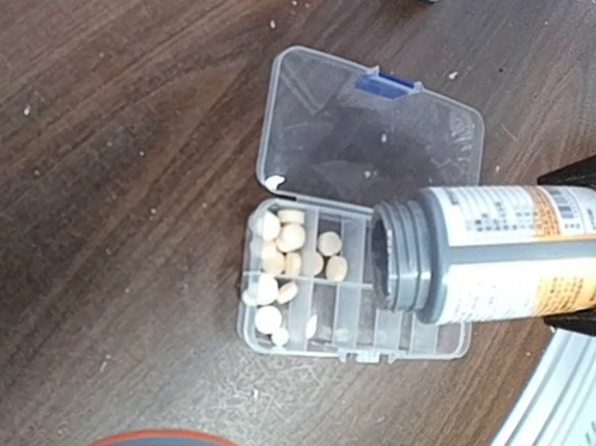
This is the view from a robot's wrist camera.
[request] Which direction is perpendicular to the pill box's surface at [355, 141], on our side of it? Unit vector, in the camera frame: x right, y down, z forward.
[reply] [0.45, -0.13, -0.88]
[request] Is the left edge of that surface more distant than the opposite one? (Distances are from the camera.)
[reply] Nope
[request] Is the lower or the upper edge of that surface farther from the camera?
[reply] Upper
